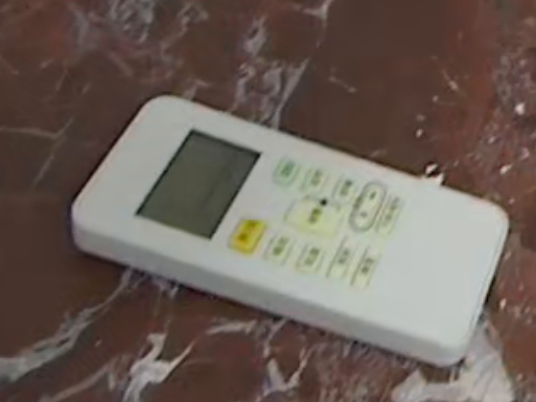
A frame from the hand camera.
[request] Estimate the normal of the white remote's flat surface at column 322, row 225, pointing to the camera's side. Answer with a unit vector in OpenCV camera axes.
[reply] x=0.04, y=-0.59, z=-0.81
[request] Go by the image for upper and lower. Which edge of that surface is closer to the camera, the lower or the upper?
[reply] lower
